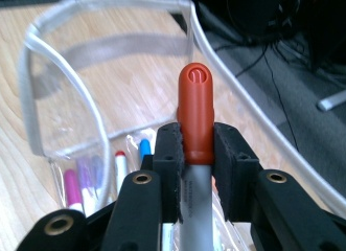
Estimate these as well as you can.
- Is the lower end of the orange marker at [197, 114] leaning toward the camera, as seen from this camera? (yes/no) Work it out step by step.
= Ends: lower [201, 165]; upper [193, 63]
Axis, upper to lower (right, down, forward): (0.05, 0.97, -0.25)
Result: Yes.
